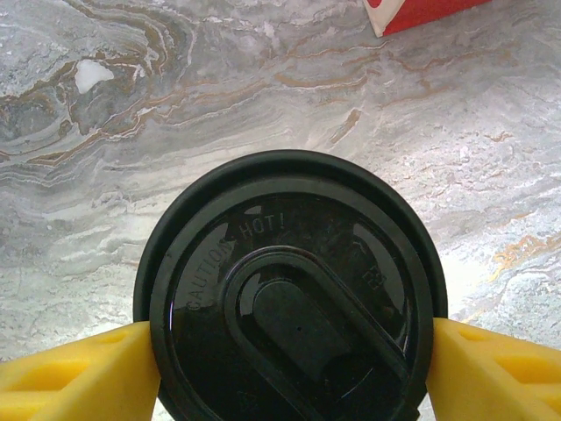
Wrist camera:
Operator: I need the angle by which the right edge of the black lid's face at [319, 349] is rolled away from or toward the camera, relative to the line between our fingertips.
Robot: toward the camera by 3°
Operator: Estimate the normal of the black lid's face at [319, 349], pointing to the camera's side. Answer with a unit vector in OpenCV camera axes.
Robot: x=-0.09, y=-0.06, z=-0.99
